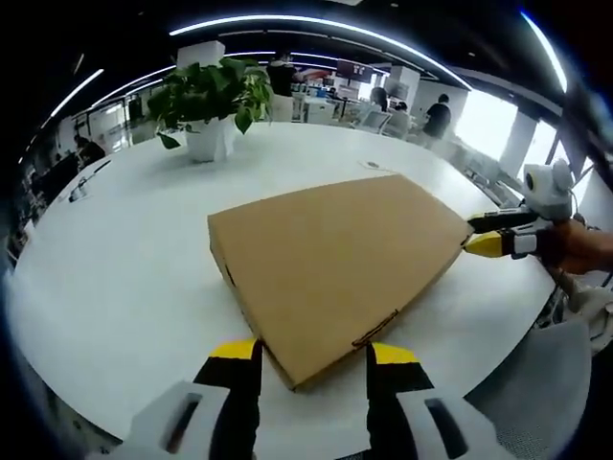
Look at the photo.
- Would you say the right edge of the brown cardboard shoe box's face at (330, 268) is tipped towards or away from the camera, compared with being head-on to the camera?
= away
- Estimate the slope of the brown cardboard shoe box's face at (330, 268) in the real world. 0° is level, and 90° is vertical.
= 2°
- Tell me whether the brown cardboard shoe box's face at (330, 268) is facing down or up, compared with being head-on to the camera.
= up
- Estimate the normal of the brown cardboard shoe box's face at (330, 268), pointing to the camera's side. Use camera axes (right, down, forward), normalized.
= x=0.12, y=-0.74, z=-0.66
